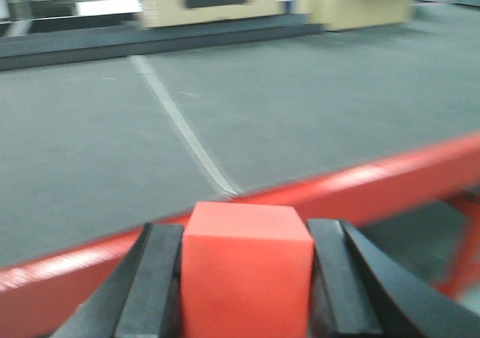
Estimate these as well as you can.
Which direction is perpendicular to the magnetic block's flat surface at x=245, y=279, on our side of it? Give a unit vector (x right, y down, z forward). x=0.05, y=0.25, z=-0.97
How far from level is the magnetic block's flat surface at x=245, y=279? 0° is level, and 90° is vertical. 71°
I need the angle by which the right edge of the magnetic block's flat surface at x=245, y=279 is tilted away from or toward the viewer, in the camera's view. Away by 4°
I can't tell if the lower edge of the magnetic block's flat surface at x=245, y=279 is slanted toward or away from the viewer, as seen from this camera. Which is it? Away
